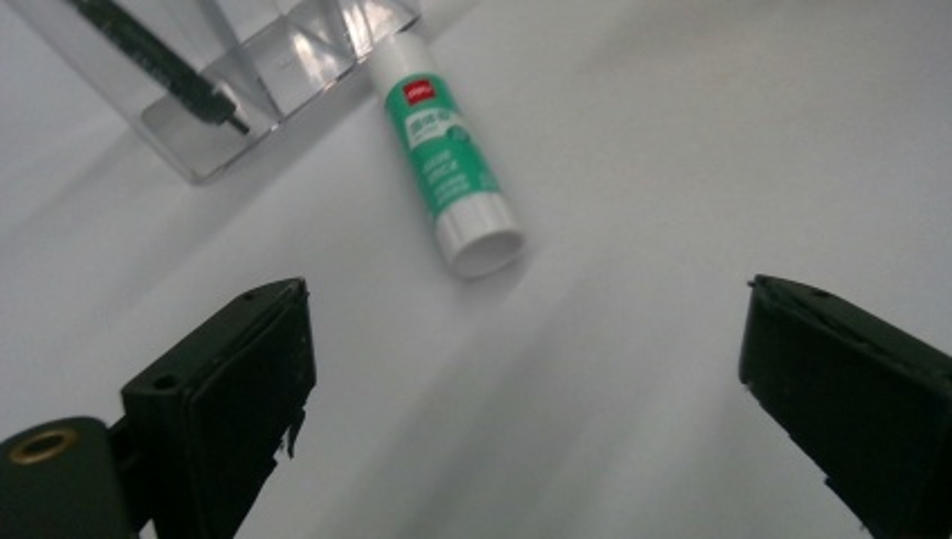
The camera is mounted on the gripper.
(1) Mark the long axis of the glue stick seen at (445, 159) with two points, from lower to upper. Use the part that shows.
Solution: (494, 271) and (390, 35)
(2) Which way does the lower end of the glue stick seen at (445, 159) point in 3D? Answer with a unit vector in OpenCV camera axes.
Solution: (0.35, 0.83, -0.44)
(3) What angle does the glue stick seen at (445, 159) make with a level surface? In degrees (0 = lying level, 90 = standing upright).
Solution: 1°
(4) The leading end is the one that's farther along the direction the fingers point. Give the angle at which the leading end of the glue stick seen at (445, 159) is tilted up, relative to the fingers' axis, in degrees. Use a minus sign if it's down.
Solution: 45
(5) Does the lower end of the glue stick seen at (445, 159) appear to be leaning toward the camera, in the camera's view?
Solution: yep
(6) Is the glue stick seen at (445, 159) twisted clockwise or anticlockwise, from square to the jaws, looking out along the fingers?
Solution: anticlockwise
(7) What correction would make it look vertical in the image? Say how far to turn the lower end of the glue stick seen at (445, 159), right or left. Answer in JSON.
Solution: {"turn": "left", "degrees": 24}
